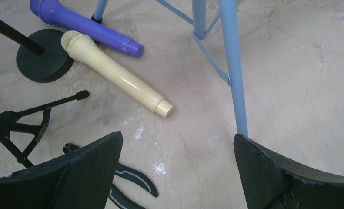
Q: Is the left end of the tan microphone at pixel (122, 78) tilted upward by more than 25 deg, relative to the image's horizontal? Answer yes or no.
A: Yes
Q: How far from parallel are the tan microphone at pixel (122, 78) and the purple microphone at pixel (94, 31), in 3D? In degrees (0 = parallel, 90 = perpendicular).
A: 11 deg
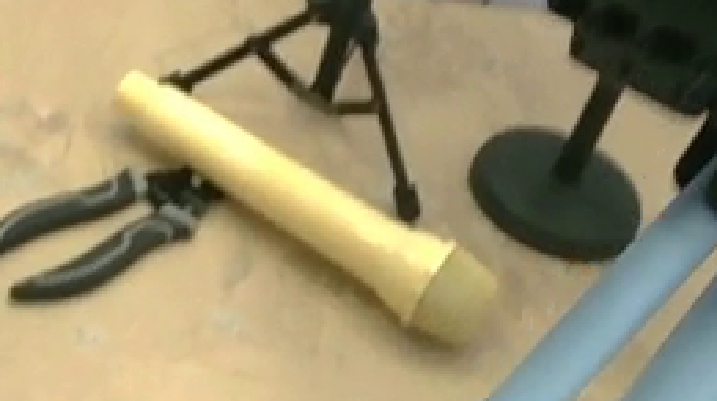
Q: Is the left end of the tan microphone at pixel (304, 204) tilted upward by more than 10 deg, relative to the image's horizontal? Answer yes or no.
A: Yes
